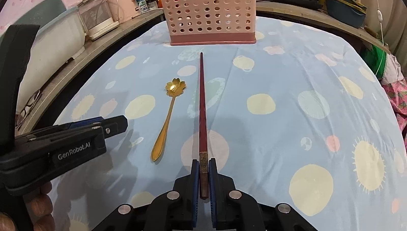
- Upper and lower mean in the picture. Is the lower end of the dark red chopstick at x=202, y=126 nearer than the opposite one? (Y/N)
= Y
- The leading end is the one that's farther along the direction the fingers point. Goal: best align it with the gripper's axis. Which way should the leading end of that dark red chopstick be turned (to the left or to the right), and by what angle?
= turn it to the right by 2 deg
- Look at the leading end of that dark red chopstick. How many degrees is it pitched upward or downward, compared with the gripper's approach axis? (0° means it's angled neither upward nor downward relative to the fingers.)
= upward by 34 deg
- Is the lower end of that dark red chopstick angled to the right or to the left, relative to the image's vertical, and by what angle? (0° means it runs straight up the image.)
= to the right by 1 deg
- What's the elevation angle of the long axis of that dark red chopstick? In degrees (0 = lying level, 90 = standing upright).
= 3 deg
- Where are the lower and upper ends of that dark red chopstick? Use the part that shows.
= x=204, y=200 and x=201, y=52
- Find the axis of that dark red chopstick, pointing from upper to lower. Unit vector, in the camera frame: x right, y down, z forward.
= (0.02, 0.72, -0.70)
